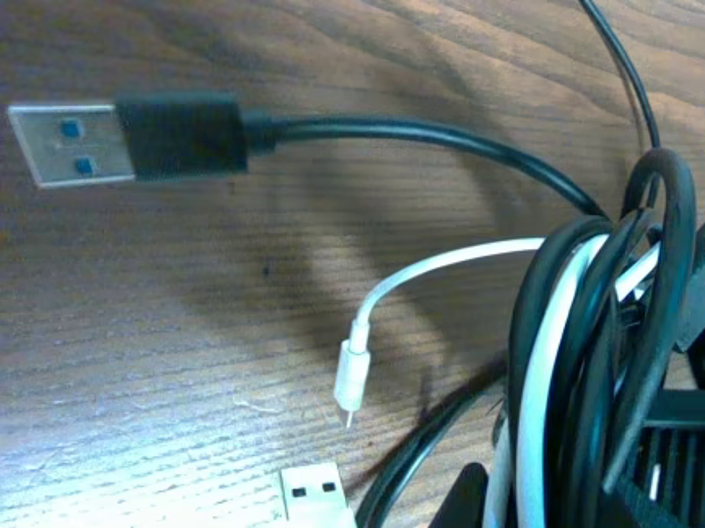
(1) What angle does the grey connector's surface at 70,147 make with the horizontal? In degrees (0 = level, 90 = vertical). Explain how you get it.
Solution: Normal (right, down, forward): [0.34, 0.03, -0.94]
Up: [0.39, -0.05, -0.92]
Result: 5°
